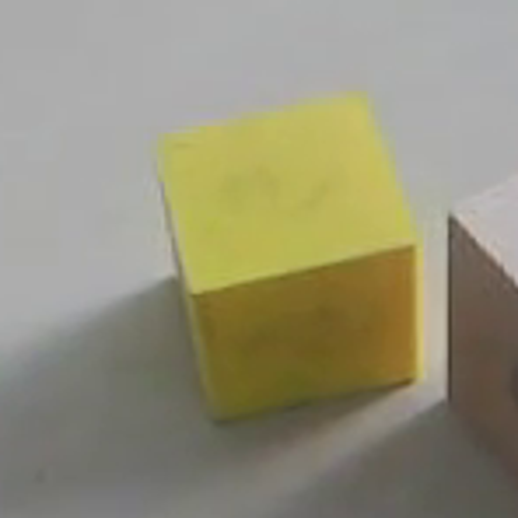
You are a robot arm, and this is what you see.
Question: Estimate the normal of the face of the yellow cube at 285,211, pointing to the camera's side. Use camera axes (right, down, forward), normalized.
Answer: [-0.10, -0.64, -0.76]

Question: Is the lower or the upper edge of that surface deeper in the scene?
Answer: The upper edge.

